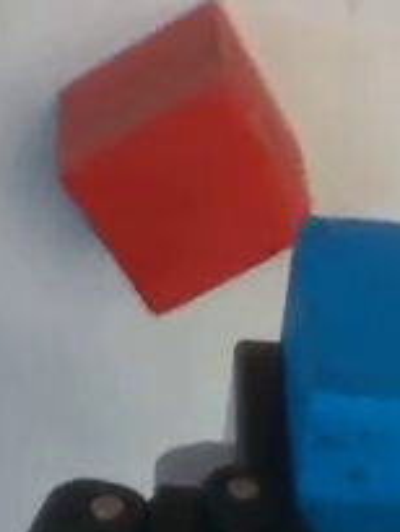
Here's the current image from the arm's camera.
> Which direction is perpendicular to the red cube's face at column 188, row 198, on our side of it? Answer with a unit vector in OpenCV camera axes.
(0.04, 0.48, -0.88)
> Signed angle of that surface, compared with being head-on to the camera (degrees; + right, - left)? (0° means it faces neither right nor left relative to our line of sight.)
2
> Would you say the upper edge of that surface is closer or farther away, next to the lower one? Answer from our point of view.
closer
